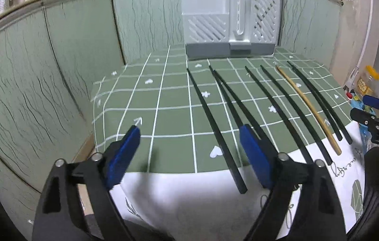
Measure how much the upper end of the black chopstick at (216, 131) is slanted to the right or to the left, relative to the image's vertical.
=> 25° to the left
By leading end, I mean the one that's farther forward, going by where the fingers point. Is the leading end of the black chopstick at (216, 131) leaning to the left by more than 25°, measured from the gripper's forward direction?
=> Nope
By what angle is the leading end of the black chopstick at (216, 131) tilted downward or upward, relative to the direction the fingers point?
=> 20° upward
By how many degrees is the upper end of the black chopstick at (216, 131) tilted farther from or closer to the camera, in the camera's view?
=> 43° farther from the camera
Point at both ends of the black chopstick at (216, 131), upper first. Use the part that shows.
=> (187, 68) and (244, 193)
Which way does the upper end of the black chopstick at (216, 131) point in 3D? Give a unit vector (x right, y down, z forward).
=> (-0.23, -0.72, 0.65)
